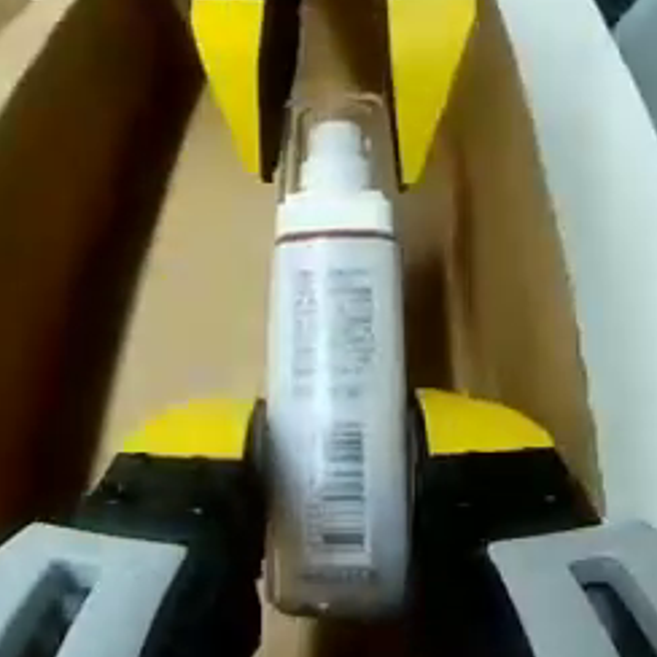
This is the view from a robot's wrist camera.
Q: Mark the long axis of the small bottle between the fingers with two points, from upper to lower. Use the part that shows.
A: (336, 117) and (336, 616)
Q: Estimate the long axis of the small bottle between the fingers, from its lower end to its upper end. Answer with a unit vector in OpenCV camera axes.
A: x=0.01, y=-0.95, z=0.31
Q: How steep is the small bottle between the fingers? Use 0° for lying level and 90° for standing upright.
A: 8 degrees.
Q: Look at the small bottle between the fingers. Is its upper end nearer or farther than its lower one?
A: Farther.
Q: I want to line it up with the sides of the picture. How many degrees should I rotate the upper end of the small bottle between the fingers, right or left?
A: 0 degrees.
